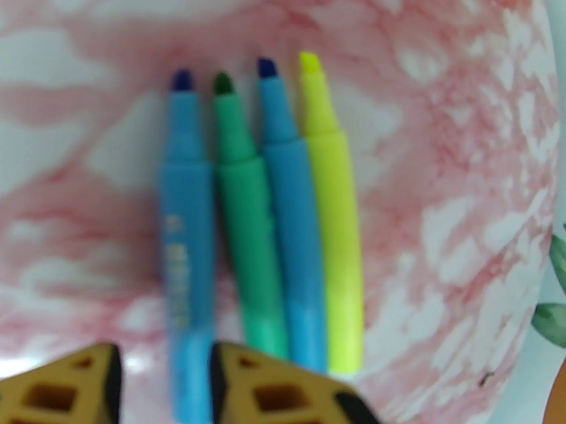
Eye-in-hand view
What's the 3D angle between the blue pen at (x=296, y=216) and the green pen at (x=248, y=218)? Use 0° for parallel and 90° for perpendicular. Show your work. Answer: Ends: lower (x=312, y=373); upper (x=263, y=58)
Axis, upper to lower (right, down, forward): x=0.17, y=0.96, z=0.22
Other ends: upper (x=219, y=73); lower (x=268, y=361)
Other axis, lower to upper: x=-0.16, y=-0.96, z=-0.22
Result: 1 degree.
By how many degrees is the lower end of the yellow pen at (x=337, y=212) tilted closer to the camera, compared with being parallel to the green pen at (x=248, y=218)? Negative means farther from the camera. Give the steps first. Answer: Ends: lower (x=346, y=373); upper (x=306, y=51)
Axis, upper to lower (right, down, forward): x=0.17, y=0.96, z=0.23
Other ends: lower (x=268, y=361); upper (x=219, y=73)
Other axis, upper to lower: x=0.16, y=0.96, z=0.22
Result: -1
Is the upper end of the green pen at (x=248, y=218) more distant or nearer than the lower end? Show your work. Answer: Ends: upper (x=219, y=73); lower (x=268, y=361)
Axis, lower to upper (right, down, forward): x=-0.16, y=-0.96, z=-0.22
Result: Nearer.
